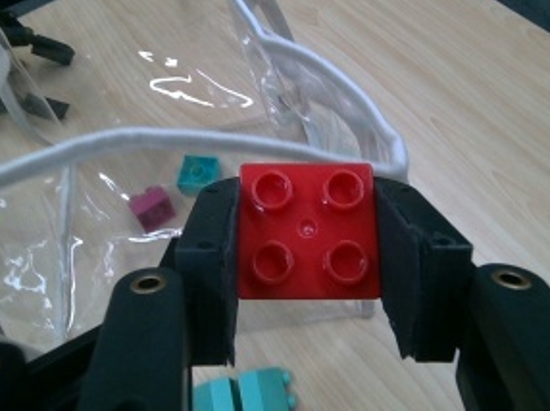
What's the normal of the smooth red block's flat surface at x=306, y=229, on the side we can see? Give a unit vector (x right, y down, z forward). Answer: (-0.02, -0.17, -0.99)
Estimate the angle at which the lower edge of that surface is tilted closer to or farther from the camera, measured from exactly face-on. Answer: Closer by 6°.
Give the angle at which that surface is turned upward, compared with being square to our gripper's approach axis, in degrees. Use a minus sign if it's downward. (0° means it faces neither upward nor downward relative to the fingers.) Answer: 31
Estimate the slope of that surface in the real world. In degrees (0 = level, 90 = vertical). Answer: 16°.
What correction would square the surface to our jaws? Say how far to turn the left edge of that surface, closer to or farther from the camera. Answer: Turn it closer to the camera by 2°.
